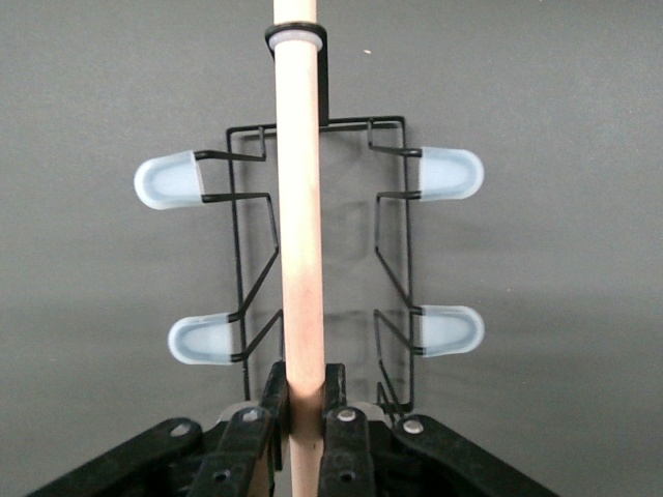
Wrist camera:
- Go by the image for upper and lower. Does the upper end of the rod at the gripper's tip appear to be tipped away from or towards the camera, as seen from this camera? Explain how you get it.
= Ends: upper (295,39); lower (309,496)
Axis, lower to upper (right, down, forward): [-0.02, -1.00, -0.09]
Result: towards
